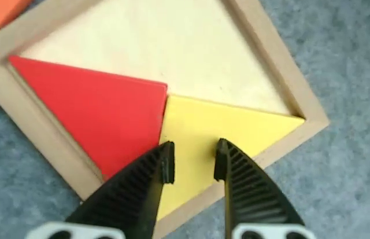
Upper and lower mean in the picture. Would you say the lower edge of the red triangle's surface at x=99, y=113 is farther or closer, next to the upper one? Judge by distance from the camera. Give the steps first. Normal (right, down, forward): [0.03, 0.29, -0.96]
Result: farther
